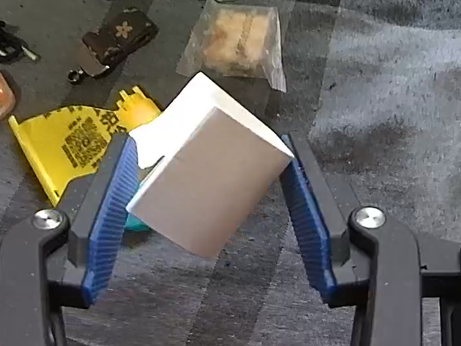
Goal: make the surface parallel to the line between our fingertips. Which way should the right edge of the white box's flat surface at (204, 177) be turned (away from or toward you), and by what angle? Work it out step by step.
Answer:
Normal (right, down, forward): x=0.09, y=0.32, z=-0.94
Line between the fingertips: x=1.00, y=-0.01, z=0.06
Result: Turn it toward me by 2 degrees.
